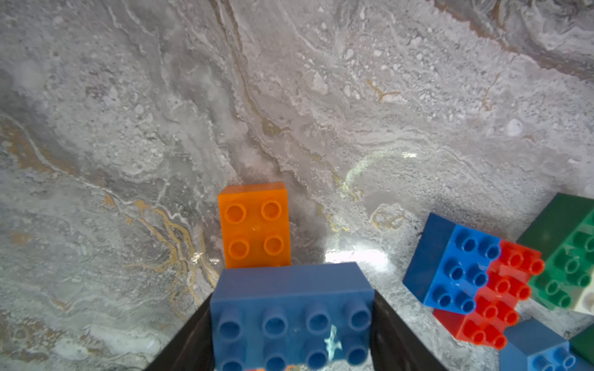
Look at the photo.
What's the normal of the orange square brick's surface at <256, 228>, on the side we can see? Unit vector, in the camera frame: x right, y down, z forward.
[0.13, 0.16, -0.98]

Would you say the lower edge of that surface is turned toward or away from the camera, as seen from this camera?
Away from the camera.

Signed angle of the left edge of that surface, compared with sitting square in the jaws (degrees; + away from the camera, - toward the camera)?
-7

